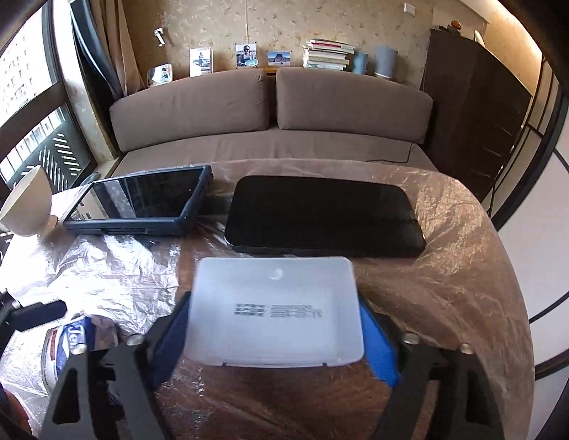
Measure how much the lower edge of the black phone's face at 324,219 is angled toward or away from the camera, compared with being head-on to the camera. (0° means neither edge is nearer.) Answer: 40° toward the camera
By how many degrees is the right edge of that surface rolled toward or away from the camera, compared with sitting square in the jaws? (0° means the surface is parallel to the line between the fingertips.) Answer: 0°
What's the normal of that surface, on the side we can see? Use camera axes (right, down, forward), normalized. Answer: [0.03, -0.63, -0.78]
